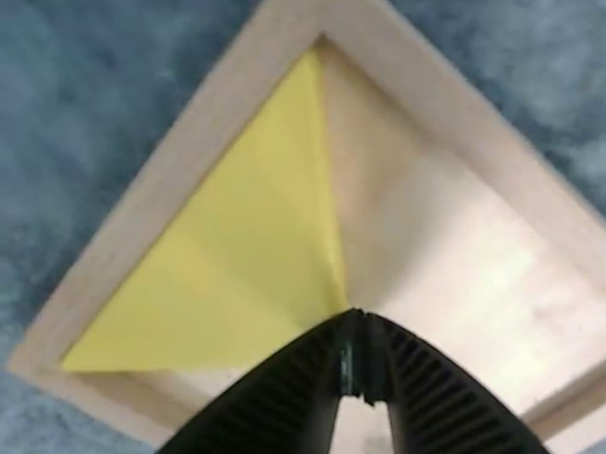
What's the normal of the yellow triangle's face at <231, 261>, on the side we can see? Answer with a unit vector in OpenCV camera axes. (-0.18, 0.48, -0.86)
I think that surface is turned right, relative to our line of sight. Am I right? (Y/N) N
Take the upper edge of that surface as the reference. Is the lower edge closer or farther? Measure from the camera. Farther.
